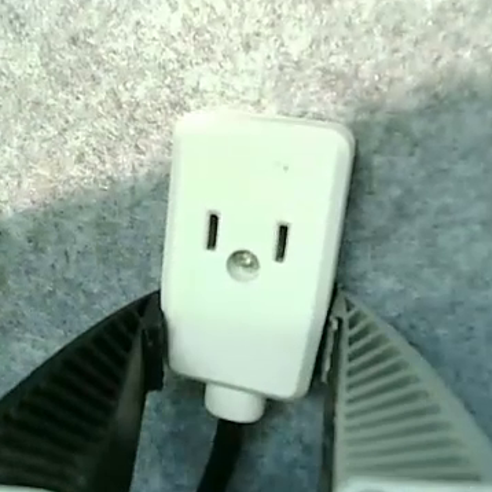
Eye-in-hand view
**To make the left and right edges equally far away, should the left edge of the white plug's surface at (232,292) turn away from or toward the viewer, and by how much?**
turn it toward the viewer by 16°

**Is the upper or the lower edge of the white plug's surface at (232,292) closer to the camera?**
upper

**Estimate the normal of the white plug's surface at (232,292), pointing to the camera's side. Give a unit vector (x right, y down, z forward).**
x=-0.25, y=0.19, z=-0.95

